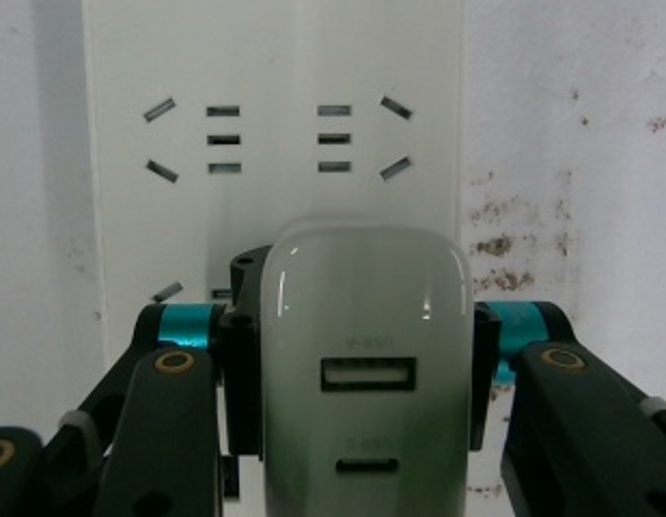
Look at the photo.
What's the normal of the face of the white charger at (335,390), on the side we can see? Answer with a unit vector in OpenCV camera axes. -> x=0.05, y=0.02, z=-1.00
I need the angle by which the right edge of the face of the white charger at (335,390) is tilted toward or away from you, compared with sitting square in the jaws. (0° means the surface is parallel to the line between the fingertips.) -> 3° toward me
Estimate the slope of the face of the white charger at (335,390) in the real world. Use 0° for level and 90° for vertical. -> 7°
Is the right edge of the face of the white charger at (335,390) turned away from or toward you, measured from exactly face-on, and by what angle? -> 3° away from me
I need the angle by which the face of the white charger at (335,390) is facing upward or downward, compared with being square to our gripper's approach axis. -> 17° upward
